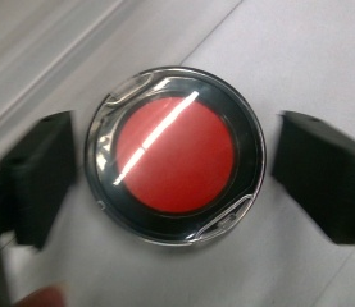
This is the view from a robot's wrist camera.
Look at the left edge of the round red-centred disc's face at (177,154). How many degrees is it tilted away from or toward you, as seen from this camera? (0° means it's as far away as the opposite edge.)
Toward by 5°
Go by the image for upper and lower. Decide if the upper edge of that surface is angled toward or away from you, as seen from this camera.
Away
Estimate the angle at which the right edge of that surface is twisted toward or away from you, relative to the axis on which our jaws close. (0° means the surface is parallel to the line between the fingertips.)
Away by 1°
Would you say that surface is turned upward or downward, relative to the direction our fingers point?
Up
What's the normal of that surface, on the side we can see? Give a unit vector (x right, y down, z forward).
(0.09, -0.18, -0.98)
